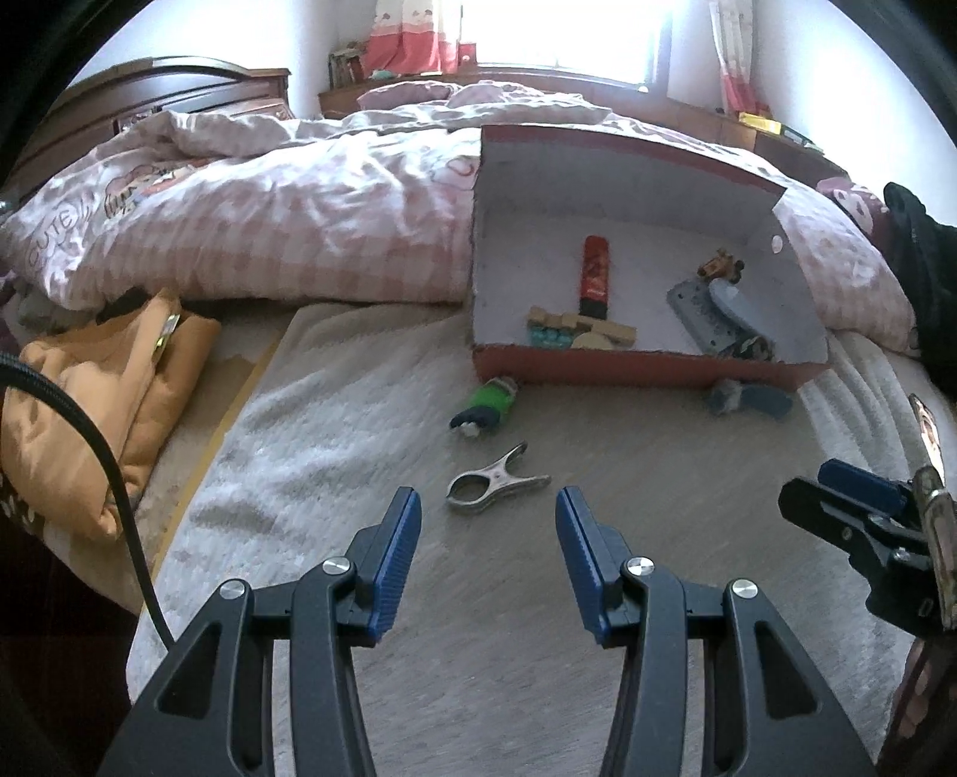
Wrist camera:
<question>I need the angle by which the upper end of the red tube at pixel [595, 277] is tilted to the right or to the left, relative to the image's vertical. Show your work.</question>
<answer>Ends: upper [597, 235]; lower [592, 318]
Result: Right by 3 degrees</answer>
